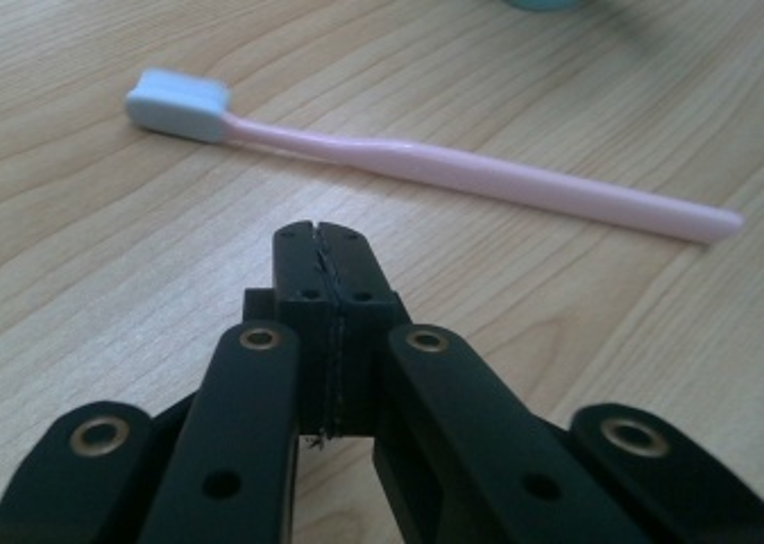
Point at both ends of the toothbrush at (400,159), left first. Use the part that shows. (125,99) and (737,233)
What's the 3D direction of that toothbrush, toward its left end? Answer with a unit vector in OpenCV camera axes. (-0.93, -0.18, -0.31)
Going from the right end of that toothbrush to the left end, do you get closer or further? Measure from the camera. closer
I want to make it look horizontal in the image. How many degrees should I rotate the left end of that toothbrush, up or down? turn it 12° down
